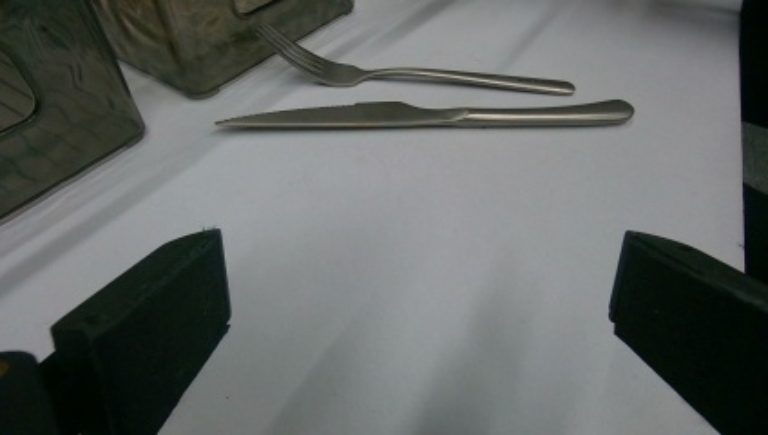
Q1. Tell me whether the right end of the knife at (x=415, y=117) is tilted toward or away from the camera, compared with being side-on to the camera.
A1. away from the camera

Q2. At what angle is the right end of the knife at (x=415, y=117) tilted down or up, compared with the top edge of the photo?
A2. 1 degree up

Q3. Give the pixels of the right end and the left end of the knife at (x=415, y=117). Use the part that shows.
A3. (x=631, y=116) and (x=215, y=120)

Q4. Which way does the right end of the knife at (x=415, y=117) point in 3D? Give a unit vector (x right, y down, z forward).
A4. (0.99, -0.04, 0.13)

